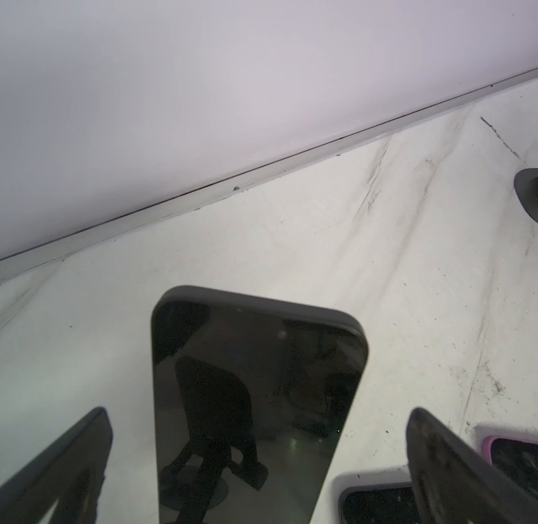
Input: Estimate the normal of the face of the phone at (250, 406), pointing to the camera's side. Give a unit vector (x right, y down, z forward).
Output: (-0.07, 0.44, -0.89)
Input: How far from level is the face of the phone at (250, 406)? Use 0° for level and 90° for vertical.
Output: 51 degrees.
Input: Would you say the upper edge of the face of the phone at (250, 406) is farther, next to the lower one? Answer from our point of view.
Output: No.
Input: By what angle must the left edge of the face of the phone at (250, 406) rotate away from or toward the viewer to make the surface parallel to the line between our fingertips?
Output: Turn it 6 degrees toward the viewer.
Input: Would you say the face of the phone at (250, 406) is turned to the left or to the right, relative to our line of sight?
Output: To the left.
